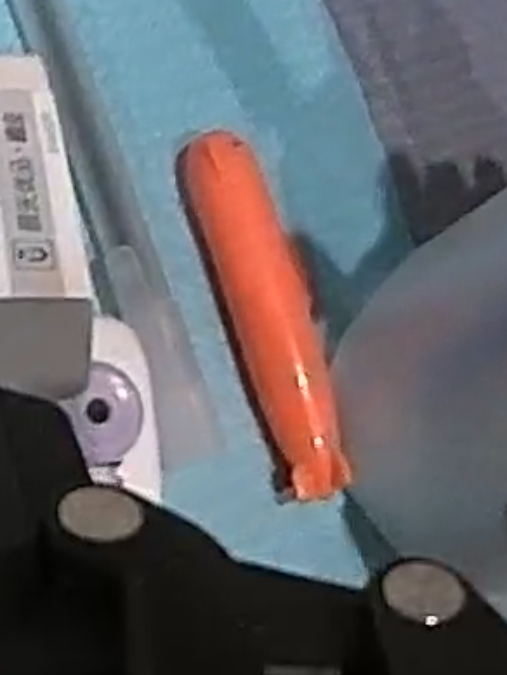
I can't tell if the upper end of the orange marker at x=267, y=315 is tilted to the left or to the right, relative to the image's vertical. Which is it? Left
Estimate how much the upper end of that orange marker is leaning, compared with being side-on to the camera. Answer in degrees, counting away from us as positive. 4
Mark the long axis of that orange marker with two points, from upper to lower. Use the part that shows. x=205, y=132 and x=321, y=499
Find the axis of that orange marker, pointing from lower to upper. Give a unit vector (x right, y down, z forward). [-0.32, -0.95, 0.06]
